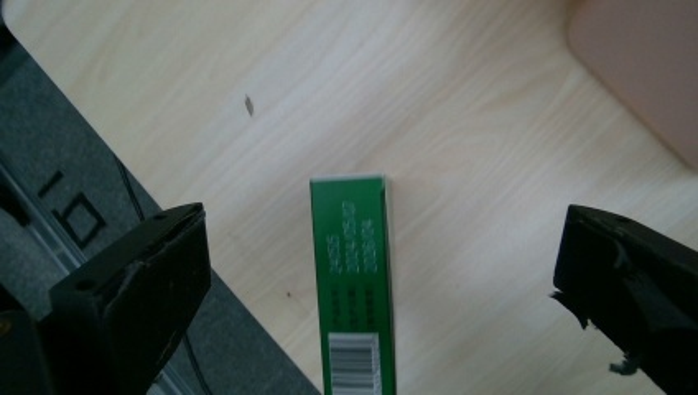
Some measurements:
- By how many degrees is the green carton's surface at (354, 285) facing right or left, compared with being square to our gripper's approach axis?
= left by 8°
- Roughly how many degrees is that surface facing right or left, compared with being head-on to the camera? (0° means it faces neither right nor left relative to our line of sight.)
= left by 7°
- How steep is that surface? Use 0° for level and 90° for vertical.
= 1°
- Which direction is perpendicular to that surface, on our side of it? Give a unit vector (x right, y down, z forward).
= (-0.13, 0.05, -0.99)
